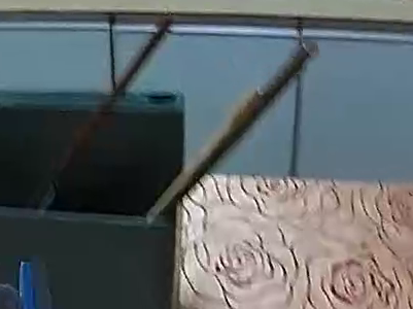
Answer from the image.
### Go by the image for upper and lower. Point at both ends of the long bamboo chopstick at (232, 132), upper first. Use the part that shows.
(313, 43) and (147, 219)

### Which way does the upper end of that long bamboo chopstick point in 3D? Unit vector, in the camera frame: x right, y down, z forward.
[0.58, -0.60, -0.55]

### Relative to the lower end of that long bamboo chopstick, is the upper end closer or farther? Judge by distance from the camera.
closer

